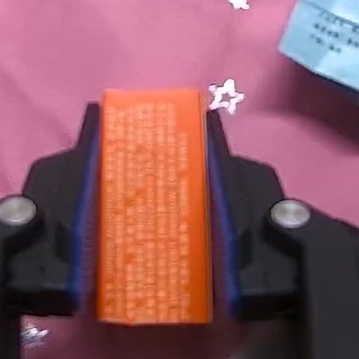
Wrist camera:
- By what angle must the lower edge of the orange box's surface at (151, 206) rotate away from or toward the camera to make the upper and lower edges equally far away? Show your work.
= Normal (right, down, forward): (0.03, -0.30, -0.95)
Result: turn it 14° away from the camera
